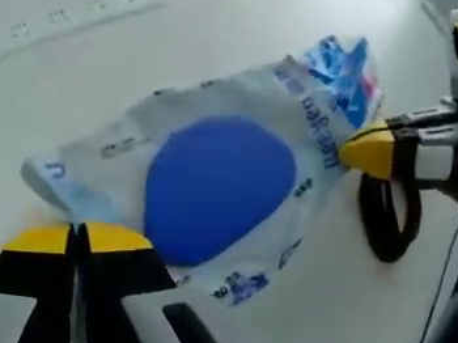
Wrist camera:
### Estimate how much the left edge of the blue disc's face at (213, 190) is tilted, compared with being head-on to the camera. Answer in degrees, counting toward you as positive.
22

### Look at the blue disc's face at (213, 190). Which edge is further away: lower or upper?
upper

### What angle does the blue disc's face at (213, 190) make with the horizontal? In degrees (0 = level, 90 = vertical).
5°

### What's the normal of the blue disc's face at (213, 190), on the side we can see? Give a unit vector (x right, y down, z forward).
[0.41, -0.32, -0.86]

